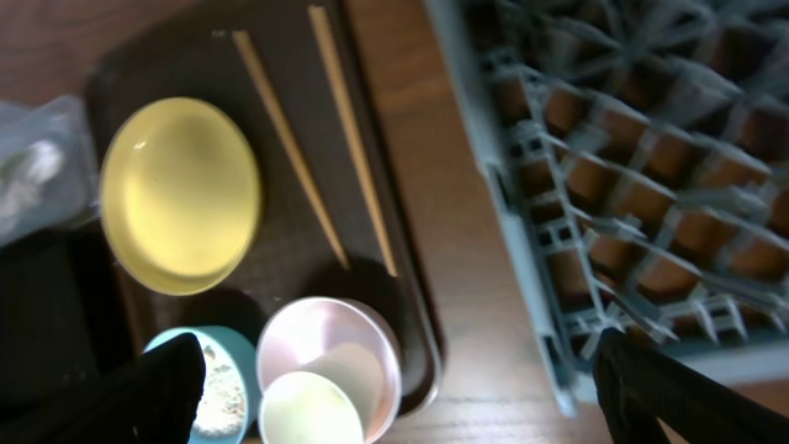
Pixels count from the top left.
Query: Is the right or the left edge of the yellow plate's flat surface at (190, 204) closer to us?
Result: Right
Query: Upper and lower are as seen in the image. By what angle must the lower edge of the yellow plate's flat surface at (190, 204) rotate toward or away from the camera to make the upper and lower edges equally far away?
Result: Turn it toward the camera by 1 degree
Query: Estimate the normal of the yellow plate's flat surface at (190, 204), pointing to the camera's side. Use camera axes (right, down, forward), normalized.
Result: [-0.28, 0.05, -0.96]
